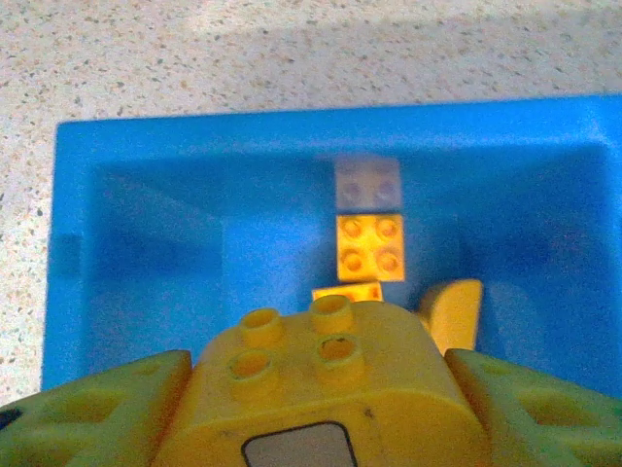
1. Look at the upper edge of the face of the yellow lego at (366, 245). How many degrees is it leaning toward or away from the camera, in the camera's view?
3 degrees toward.
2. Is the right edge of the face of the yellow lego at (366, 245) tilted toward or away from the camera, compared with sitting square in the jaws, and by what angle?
3 degrees toward.
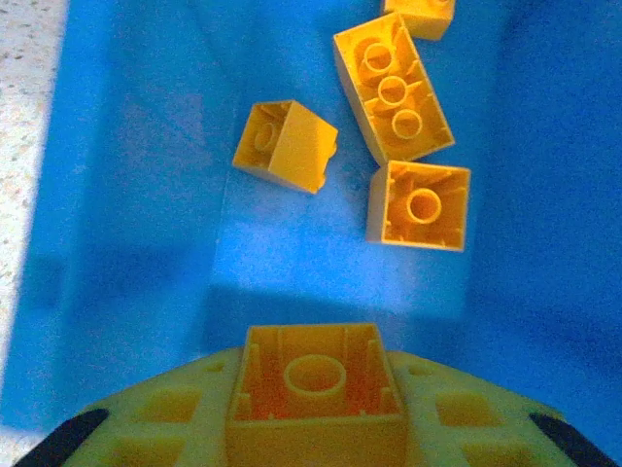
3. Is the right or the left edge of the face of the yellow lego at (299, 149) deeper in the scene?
Right.
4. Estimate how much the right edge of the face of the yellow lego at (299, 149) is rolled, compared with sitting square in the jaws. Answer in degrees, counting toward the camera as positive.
-33
